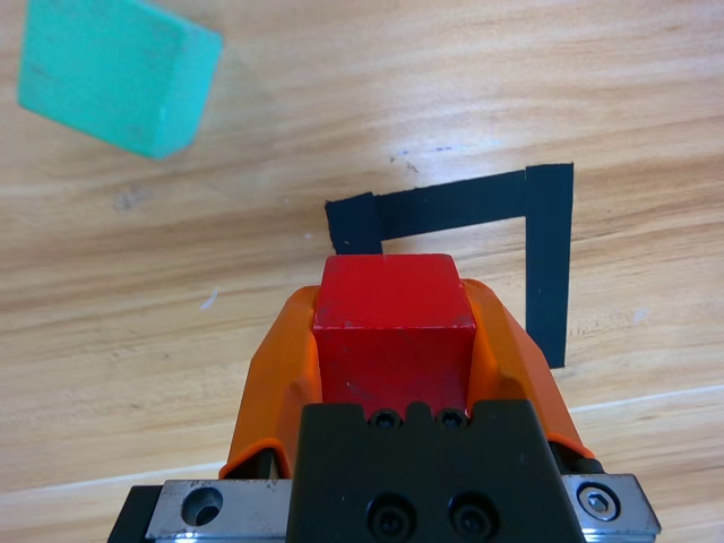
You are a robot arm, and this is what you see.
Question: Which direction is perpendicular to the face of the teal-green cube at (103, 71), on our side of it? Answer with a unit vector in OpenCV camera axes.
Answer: x=0.05, y=0.39, z=-0.92

